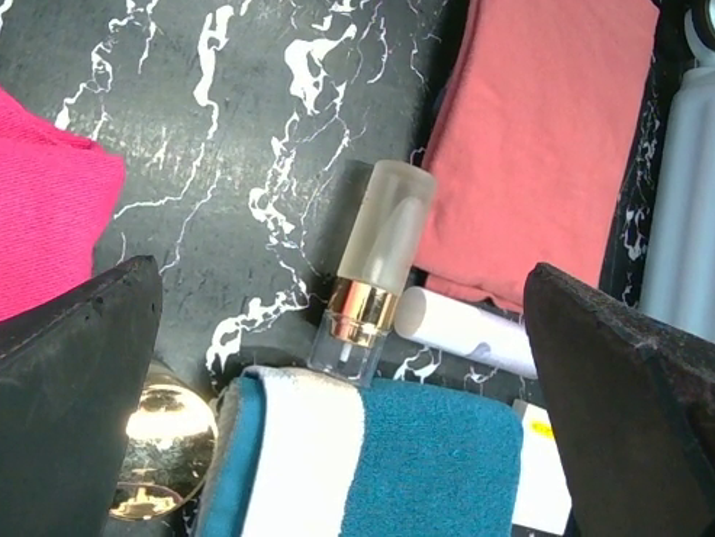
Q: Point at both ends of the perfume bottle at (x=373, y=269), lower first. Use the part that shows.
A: (x=339, y=378) and (x=406, y=163)
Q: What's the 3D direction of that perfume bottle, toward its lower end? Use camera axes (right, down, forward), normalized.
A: (-0.30, 0.95, -0.03)
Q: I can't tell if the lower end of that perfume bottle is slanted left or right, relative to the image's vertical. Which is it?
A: Left
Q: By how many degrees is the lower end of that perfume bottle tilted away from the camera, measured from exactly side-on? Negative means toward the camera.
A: -2
